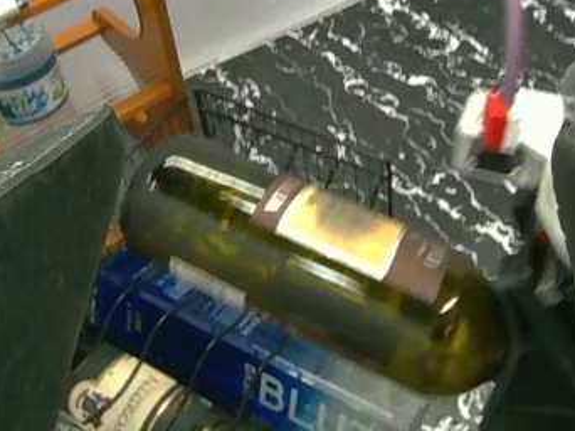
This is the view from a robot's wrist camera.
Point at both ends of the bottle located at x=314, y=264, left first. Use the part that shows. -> x=136, y=171 and x=503, y=362
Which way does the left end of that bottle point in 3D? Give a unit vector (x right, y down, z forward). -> [-0.88, -0.44, 0.19]
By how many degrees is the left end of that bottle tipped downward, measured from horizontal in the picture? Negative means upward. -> -28
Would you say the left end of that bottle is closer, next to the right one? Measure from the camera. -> No.
